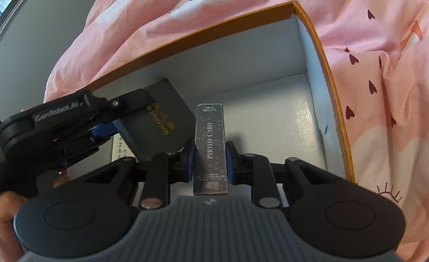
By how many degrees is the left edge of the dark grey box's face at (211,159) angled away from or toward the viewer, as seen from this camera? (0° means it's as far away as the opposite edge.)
3 degrees away from the viewer.
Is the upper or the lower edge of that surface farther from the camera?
The upper edge.
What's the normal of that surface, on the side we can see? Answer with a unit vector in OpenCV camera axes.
(-0.03, -0.65, -0.76)
